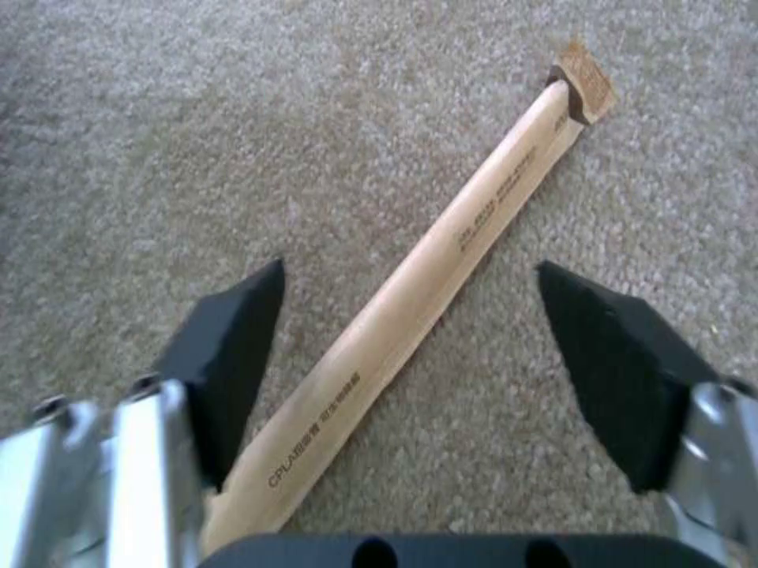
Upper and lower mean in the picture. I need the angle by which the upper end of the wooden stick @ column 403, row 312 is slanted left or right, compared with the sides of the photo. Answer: 38 degrees right
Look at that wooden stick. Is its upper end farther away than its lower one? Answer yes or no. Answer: Yes
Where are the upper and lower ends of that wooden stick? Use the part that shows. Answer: column 598, row 66 and column 209, row 555
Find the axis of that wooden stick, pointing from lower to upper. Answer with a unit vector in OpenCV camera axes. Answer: [0.72, -0.65, 0.24]
